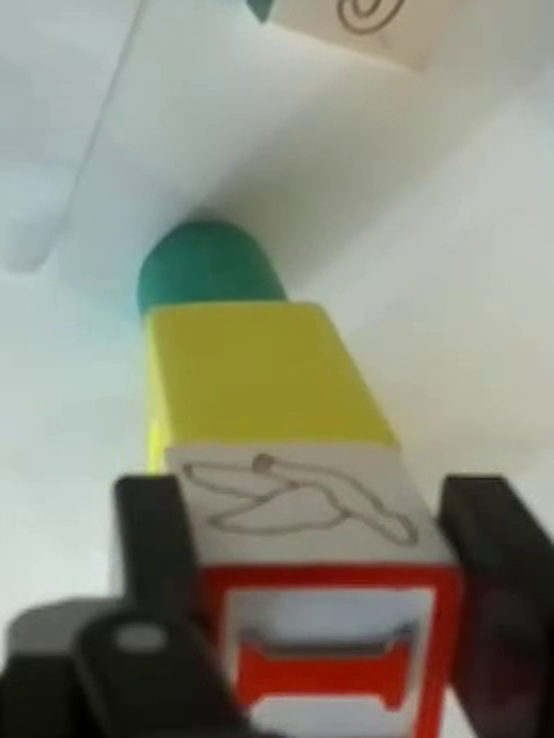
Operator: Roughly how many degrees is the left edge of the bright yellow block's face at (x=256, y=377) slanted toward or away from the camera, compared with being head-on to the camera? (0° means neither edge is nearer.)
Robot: 1 deg toward the camera
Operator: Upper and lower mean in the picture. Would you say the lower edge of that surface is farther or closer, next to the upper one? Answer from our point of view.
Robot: Closer
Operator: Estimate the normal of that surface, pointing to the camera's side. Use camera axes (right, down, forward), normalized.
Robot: x=0.01, y=-0.93, z=-0.38
